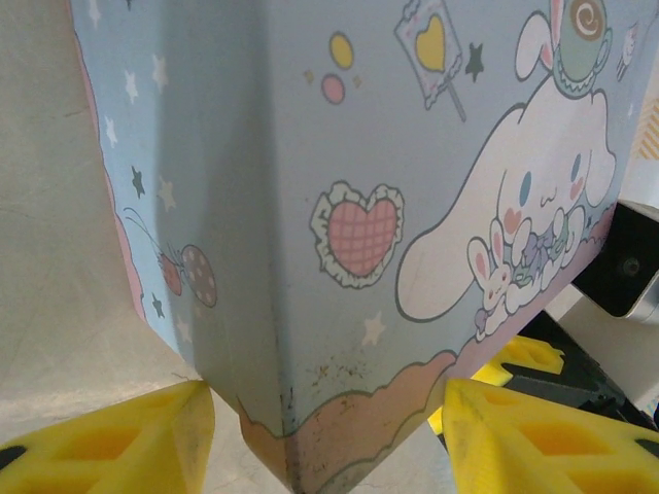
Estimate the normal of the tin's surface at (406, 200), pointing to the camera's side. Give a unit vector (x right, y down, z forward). x=0.66, y=0.26, z=-0.71
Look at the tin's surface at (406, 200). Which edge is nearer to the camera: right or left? left
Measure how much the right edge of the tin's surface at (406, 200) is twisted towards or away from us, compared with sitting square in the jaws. away by 40 degrees
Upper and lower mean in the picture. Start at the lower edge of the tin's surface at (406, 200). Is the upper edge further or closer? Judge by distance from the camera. closer
